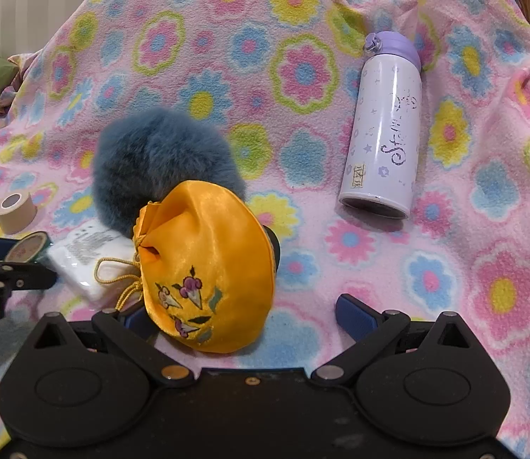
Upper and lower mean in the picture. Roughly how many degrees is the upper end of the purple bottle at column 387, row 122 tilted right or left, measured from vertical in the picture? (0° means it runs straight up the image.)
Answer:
Right by 6°.
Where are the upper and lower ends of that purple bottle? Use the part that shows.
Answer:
column 392, row 31 and column 371, row 213
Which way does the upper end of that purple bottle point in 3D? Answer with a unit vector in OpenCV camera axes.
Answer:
(0.28, -0.96, 0.04)
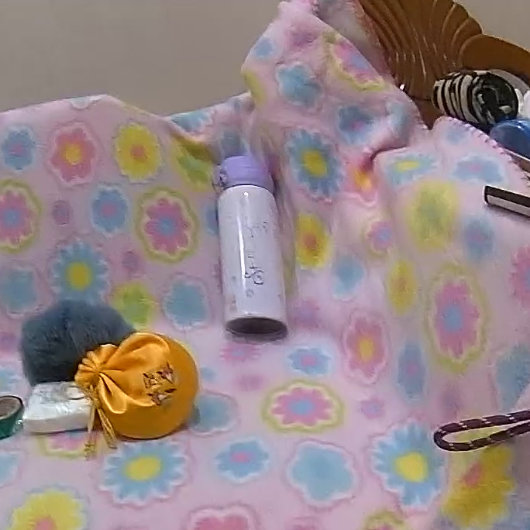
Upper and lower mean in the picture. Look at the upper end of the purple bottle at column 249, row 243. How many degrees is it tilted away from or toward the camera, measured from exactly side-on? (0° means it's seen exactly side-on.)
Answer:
Away by 28°.
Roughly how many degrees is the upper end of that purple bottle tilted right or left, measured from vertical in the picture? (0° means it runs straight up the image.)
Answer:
Left by 4°.
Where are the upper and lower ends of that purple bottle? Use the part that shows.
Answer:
column 241, row 150 and column 254, row 338
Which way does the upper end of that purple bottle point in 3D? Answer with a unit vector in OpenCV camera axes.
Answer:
(-0.03, -0.90, 0.43)
